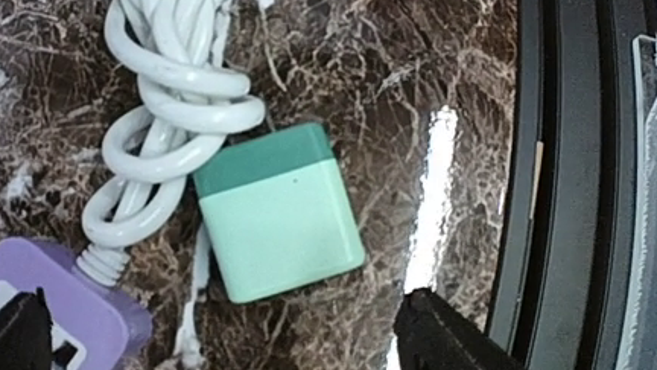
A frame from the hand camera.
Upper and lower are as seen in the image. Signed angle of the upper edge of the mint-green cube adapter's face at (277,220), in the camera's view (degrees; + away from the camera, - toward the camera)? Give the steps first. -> Normal (right, down, forward): (0.14, -0.10, -0.98)
Result: 2
